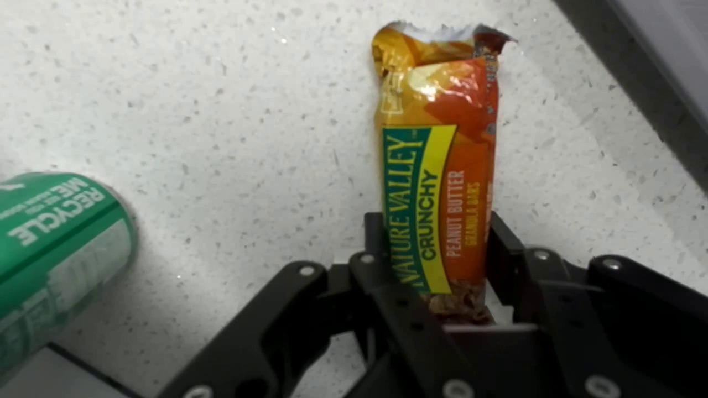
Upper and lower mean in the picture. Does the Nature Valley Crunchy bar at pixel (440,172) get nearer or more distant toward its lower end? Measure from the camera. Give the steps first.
Ends: lower (443,322); upper (438,17)
Axis, upper to lower (right, down, forward): x=0.09, y=0.92, z=0.37
Result: more distant
